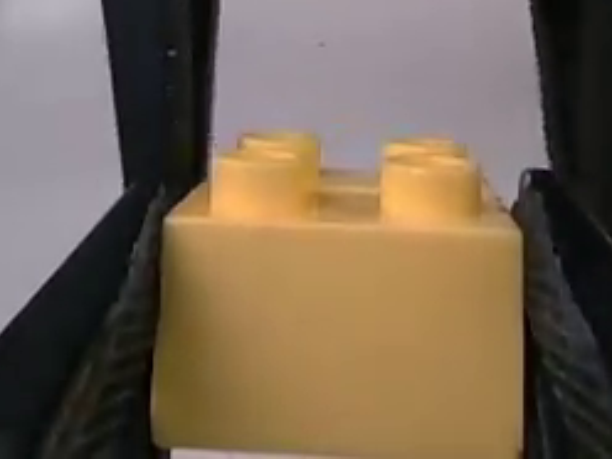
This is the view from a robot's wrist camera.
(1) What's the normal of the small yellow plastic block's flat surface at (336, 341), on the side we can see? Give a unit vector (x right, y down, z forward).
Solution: (-0.09, 0.22, -0.97)
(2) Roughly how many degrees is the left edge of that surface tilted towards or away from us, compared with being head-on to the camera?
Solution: Away from us by 3 degrees.
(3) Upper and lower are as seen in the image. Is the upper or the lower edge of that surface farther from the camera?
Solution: The lower edge.
